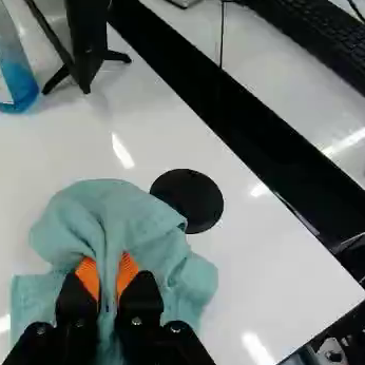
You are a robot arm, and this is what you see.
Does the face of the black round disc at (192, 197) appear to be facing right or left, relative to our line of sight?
Right

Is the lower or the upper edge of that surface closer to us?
Lower

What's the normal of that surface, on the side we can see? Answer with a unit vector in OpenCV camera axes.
x=0.20, y=-0.53, z=-0.82

